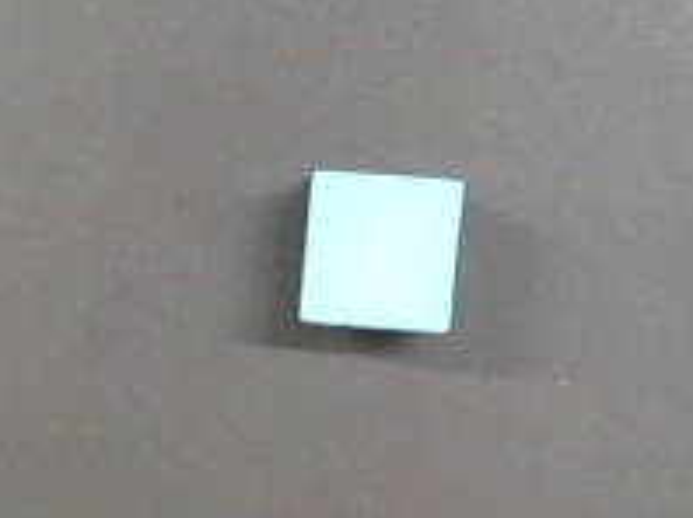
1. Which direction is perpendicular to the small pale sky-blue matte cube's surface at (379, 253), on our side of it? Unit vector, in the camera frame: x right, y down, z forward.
x=-0.03, y=-0.02, z=-1.00
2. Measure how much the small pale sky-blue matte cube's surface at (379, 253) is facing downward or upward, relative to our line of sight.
Upward by 2°
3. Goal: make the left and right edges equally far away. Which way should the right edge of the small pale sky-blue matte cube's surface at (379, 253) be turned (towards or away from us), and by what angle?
0°
